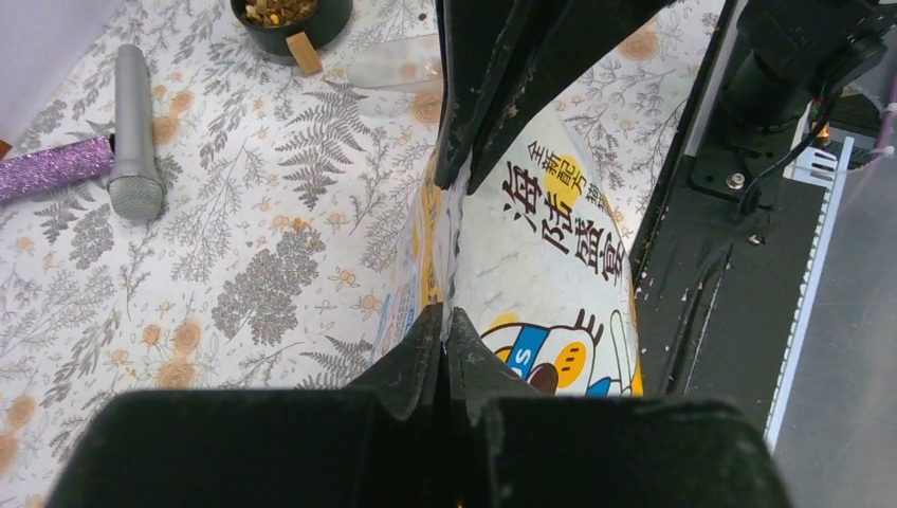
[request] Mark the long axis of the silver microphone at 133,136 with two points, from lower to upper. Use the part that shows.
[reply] 135,220 and 131,45
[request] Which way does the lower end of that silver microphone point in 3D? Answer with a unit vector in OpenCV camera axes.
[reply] [0.31, 0.85, -0.43]
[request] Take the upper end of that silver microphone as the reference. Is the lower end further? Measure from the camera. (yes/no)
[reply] no
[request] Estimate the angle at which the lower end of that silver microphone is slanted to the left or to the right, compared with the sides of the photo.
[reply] 1° right
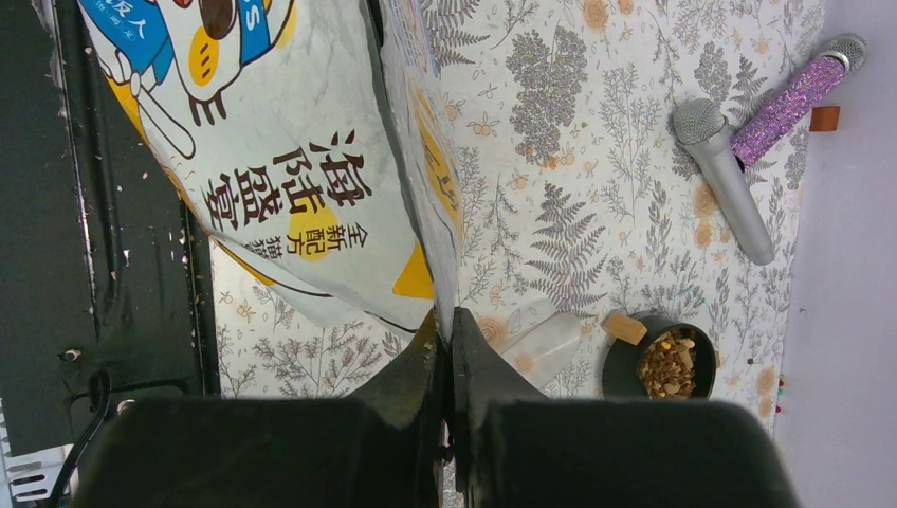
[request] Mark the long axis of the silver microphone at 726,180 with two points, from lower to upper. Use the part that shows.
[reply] 763,264 and 689,99
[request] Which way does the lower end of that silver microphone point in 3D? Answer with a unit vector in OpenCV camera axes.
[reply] [0.61, 0.65, 0.45]
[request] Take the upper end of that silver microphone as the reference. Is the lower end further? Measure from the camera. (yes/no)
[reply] yes
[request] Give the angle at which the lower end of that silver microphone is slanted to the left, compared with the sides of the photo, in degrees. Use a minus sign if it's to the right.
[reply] -25
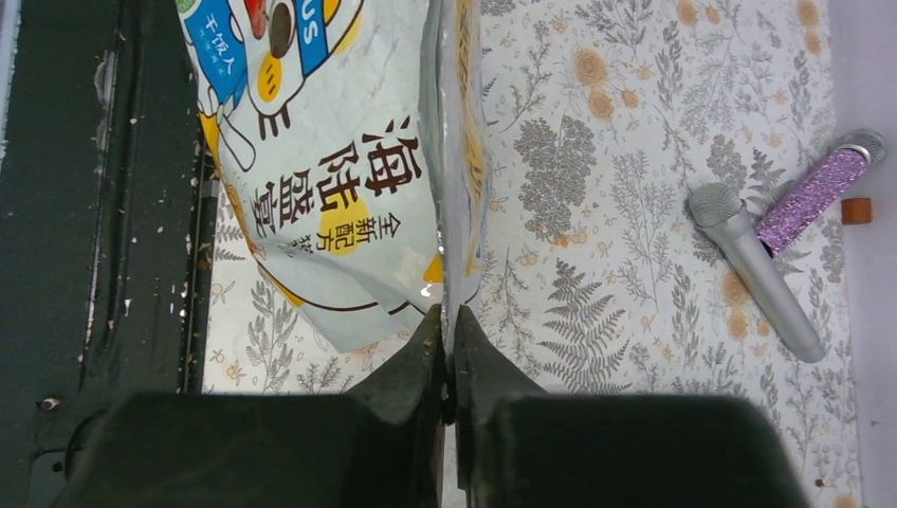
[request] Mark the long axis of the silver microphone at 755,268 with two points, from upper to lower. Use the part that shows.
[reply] 703,185 and 815,362
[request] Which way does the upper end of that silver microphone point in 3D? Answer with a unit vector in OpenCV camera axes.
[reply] [-0.63, -0.75, -0.21]
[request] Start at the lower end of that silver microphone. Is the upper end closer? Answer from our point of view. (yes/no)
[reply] yes
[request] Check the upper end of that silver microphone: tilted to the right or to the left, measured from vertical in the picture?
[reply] left
